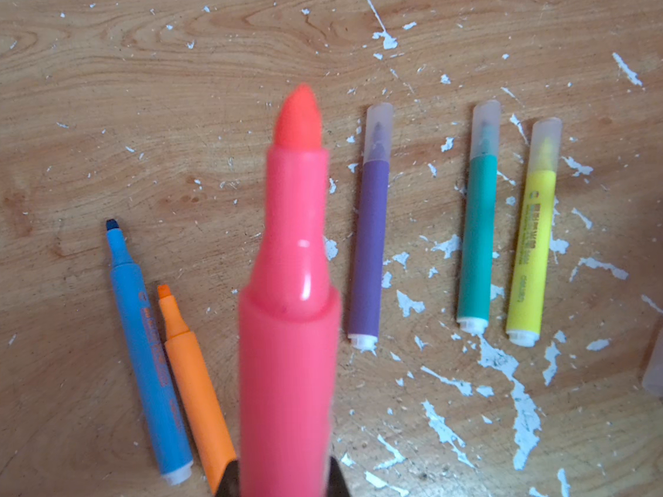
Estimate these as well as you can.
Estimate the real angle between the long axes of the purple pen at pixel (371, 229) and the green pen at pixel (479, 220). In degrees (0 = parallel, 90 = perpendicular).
4 degrees.

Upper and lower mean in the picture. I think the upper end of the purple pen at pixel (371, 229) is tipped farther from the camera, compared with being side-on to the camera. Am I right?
Yes.

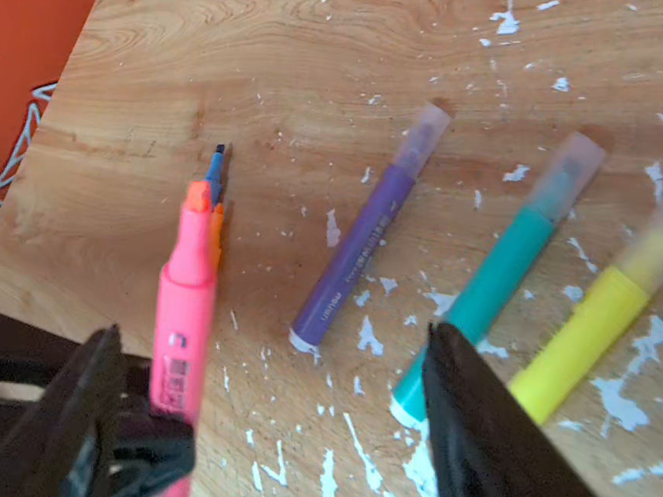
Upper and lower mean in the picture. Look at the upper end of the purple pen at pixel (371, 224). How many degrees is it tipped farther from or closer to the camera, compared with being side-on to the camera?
5 degrees closer to the camera.

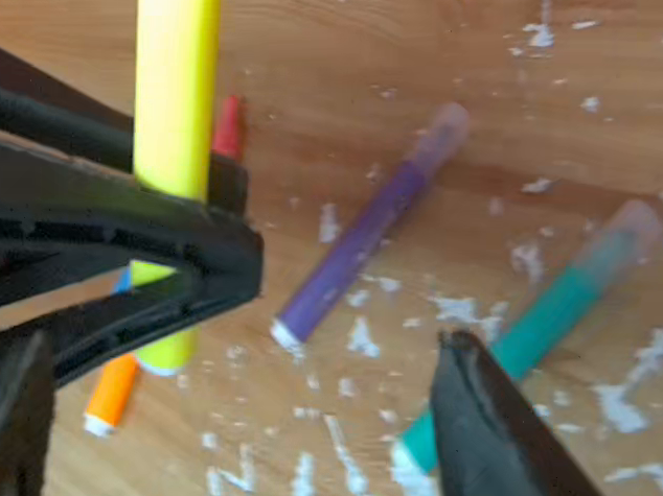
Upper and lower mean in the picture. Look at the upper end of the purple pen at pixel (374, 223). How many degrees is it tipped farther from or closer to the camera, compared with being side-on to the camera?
6 degrees farther from the camera.

